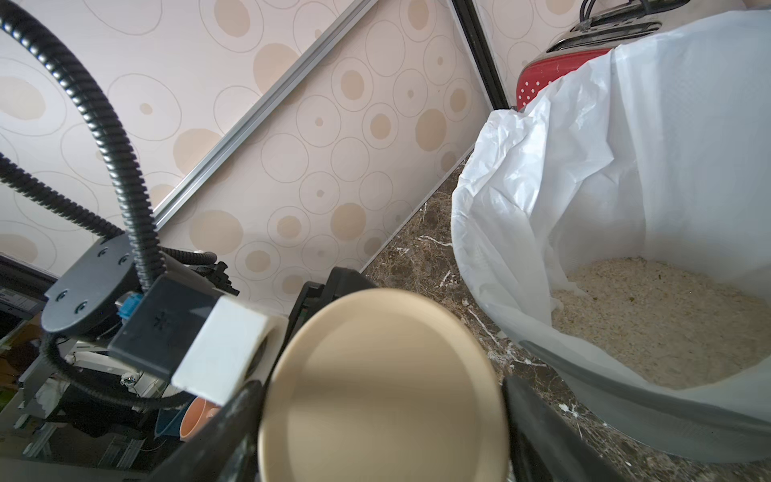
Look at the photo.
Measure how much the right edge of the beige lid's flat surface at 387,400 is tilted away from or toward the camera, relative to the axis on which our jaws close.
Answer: toward by 4 degrees
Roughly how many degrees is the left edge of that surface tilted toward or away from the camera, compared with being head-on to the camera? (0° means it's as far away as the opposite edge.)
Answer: away by 3 degrees
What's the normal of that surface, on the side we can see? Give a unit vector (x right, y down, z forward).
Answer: [-0.06, -0.35, -0.93]
